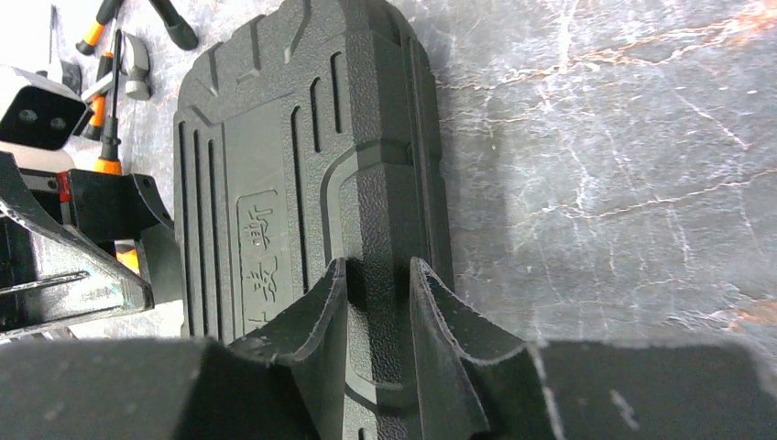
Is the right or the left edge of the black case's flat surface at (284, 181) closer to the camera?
The right edge

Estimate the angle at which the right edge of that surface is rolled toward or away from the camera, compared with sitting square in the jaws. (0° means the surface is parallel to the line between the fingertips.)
34 degrees toward the camera

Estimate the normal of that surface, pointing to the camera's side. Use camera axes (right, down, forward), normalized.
x=-0.56, y=-0.02, z=-0.83

